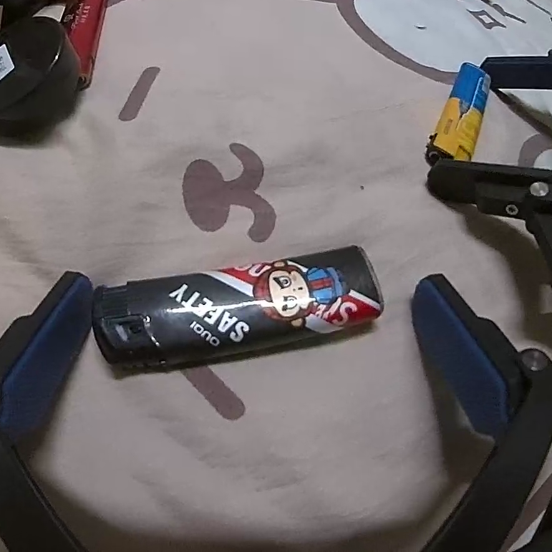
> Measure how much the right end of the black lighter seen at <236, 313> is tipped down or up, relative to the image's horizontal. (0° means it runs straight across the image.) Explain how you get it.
Ends: right <378, 280>; left <93, 332>
Result: up by 10 deg
